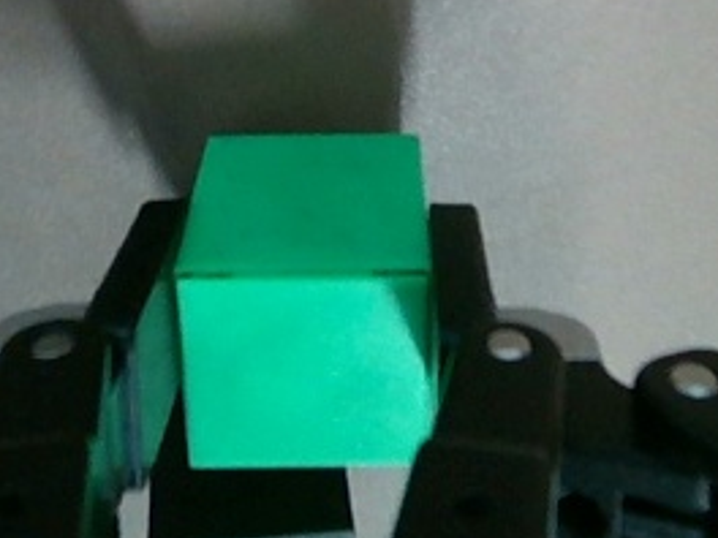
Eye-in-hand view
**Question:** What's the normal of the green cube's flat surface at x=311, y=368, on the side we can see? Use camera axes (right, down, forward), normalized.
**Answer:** (0.02, 0.54, -0.84)

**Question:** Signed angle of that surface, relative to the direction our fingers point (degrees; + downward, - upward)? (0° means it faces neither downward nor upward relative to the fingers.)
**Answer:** 9

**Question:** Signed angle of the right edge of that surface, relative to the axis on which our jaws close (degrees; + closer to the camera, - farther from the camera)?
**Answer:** -2

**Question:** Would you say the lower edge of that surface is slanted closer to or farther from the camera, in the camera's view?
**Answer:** farther from the camera

